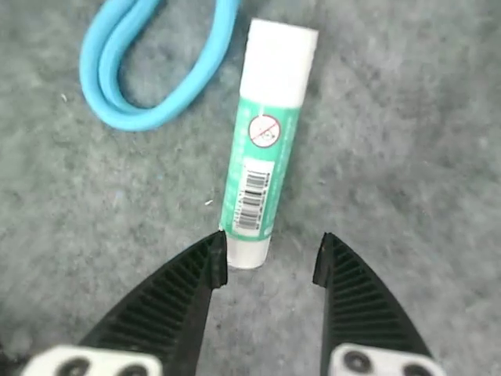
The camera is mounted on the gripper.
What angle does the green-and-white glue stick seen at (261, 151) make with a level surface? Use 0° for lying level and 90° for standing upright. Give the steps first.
Ends: upper (282, 24); lower (240, 268)
Axis, lower to upper (right, down, forward): (0.15, -0.89, -0.43)
Up: (-0.03, 0.39, -0.92)
Result: 3°
